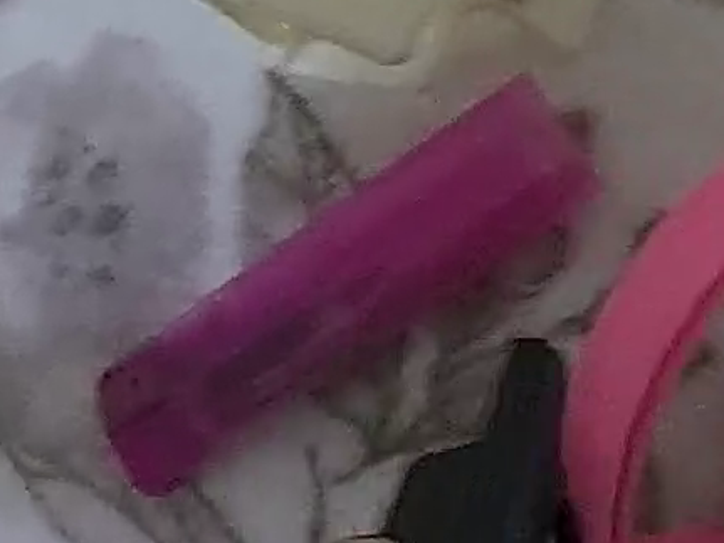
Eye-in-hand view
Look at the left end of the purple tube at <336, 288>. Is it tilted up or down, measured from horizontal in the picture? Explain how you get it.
Ends: left <105, 448>; right <569, 129>
Result: down
